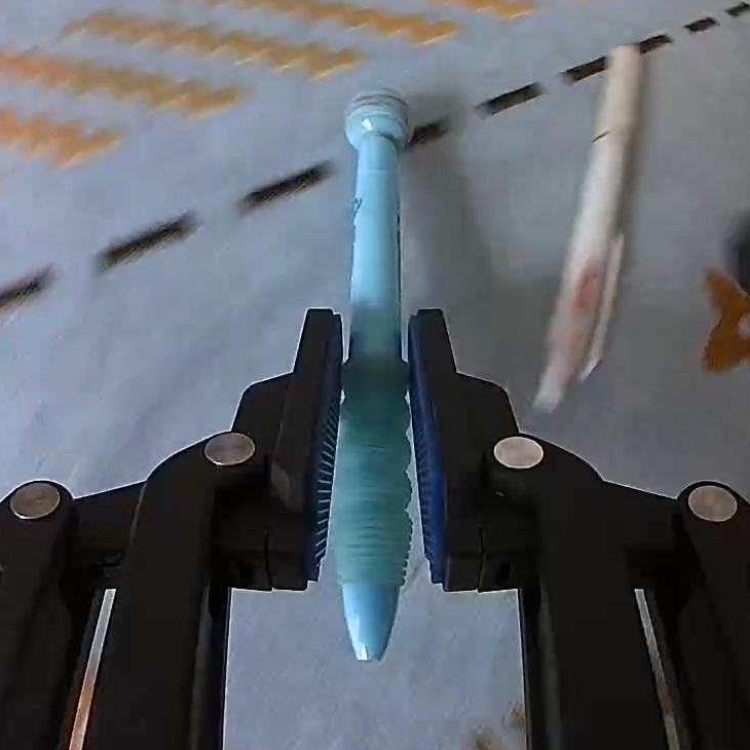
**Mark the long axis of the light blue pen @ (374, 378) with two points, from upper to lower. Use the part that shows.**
(380, 90) and (367, 661)

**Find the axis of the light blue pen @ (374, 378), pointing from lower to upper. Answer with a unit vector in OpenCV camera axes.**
[0.02, -0.92, 0.40]

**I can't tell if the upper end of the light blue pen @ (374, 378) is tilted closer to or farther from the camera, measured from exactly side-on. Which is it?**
farther

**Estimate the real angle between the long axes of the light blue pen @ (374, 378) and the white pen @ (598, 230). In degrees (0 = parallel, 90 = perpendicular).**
20°

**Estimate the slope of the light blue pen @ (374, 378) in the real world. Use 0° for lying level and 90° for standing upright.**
5°

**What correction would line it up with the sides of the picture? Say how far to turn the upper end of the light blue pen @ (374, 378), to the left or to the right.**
turn it left by 1°

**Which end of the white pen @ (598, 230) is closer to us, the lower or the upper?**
lower

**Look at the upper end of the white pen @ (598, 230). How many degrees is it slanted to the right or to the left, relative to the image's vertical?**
right by 11°

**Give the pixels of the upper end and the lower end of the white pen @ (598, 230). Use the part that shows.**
(626, 45) and (557, 413)

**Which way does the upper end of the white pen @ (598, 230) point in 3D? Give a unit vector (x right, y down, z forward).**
[0.36, -0.88, 0.31]

